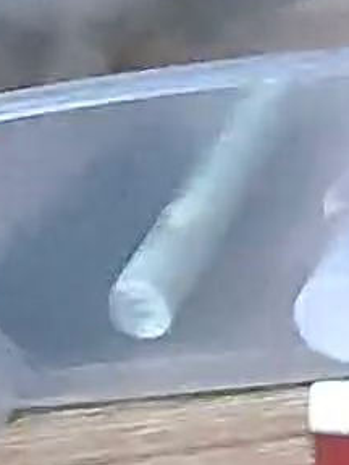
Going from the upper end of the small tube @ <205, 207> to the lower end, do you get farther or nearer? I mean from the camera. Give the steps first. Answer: Ends: lower <130, 336>; upper <286, 81>
Axis, upper to lower (right, down, forward): (-0.41, 0.69, 0.59)
Result: farther
